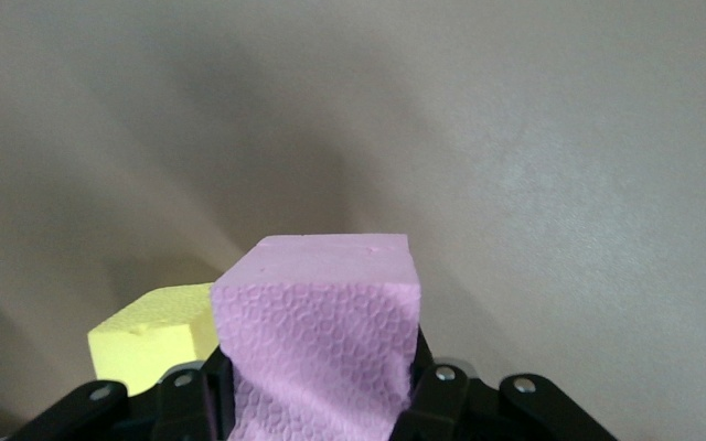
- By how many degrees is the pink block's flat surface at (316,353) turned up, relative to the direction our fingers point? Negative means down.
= 0
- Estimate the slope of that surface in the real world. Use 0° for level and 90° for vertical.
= 5 degrees
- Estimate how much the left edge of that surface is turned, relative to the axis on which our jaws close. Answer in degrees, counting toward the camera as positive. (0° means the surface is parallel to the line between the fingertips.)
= -3
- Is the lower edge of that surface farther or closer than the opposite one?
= Farther
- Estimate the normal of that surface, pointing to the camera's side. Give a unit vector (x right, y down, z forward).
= [-0.05, 0.22, -0.97]
